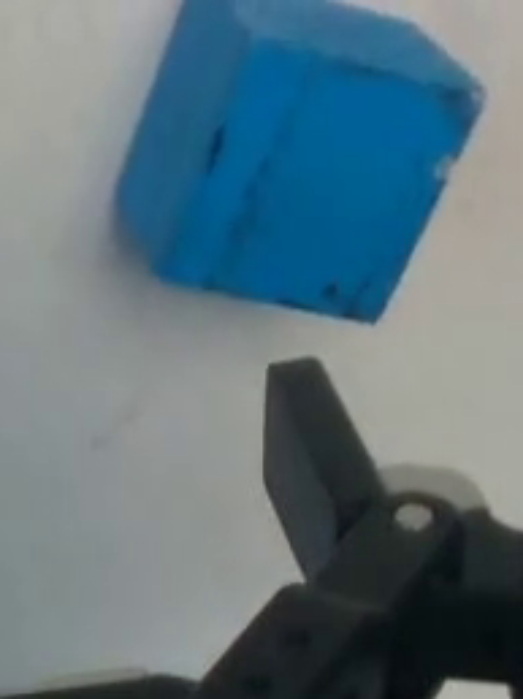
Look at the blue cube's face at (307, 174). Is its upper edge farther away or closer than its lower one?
closer
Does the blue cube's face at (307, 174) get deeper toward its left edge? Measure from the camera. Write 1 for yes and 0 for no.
0
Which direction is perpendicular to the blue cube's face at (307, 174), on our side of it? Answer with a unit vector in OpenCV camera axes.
[0.23, 0.44, -0.87]
